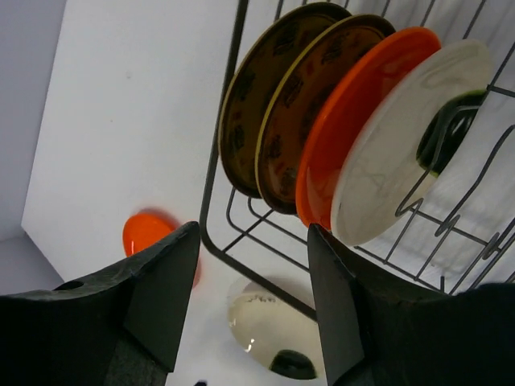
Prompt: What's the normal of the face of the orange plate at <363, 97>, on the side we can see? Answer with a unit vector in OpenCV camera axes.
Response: (0.57, 0.45, -0.69)

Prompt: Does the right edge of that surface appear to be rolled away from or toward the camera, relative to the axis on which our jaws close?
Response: away

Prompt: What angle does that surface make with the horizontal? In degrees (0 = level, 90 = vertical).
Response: 67 deg

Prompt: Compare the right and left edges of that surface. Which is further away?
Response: right

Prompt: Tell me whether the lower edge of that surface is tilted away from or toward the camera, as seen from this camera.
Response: away

